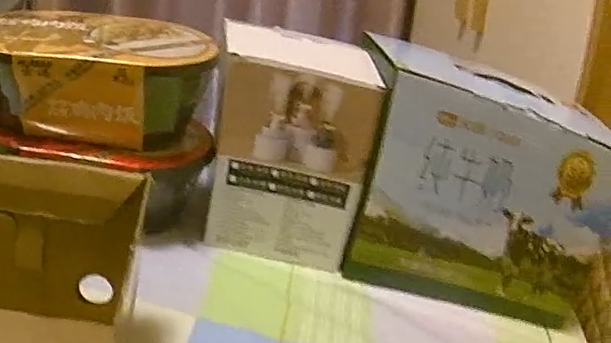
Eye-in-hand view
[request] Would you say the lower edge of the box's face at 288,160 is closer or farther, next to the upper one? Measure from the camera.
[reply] farther
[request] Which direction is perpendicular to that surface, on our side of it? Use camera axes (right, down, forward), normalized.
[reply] (0.09, 0.43, -0.90)
